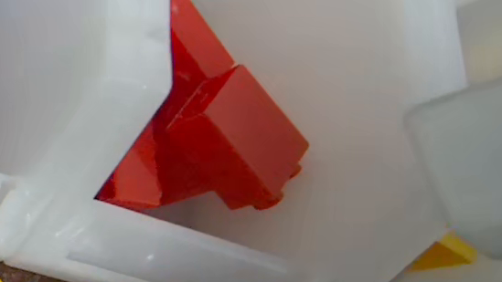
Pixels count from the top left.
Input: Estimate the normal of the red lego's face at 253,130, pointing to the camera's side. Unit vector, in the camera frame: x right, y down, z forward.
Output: [0.77, -0.30, -0.56]
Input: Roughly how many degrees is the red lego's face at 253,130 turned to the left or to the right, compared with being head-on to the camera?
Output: right by 54 degrees
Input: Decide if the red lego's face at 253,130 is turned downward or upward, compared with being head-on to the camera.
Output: up
